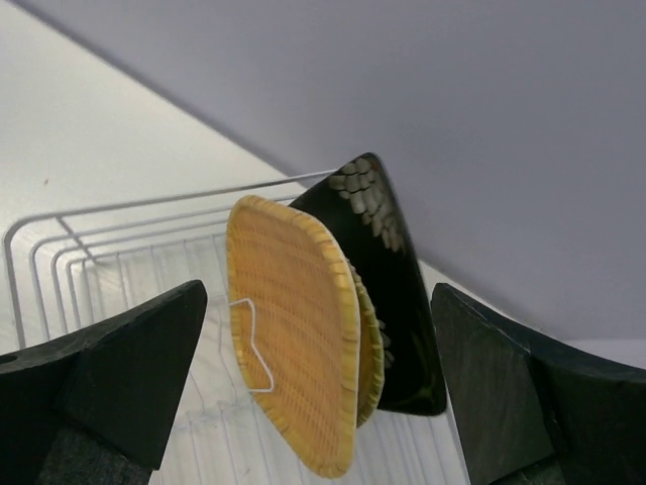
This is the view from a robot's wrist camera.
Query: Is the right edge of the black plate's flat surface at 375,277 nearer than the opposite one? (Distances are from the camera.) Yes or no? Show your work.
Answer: Normal (right, down, forward): x=-0.77, y=0.13, z=-0.62
Result: Yes.
